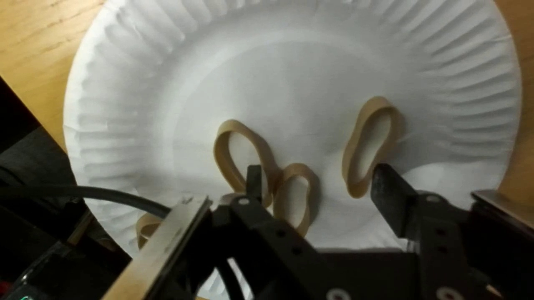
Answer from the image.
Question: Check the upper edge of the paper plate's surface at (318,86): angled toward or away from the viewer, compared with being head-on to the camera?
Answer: Toward the viewer

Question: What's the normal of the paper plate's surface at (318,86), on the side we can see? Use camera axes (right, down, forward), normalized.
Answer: (0.02, 0.47, -0.88)

